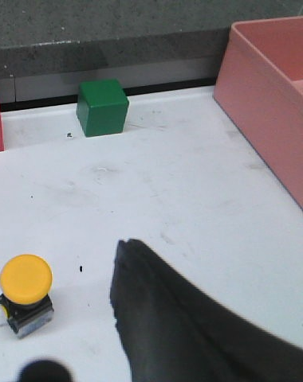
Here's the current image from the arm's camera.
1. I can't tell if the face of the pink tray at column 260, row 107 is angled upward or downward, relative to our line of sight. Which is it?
down
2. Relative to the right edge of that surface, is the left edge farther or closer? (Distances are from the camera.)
farther
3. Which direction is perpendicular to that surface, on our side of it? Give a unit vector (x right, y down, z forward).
x=-0.91, y=0.23, z=-0.34
